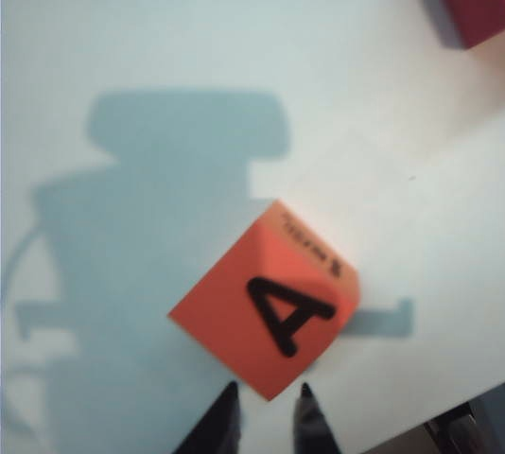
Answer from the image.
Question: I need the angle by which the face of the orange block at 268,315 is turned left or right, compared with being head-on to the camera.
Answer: Left by 10°.

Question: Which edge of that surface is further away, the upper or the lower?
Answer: Lower.

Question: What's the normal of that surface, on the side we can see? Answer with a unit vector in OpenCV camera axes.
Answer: x=-0.20, y=0.19, z=-0.96

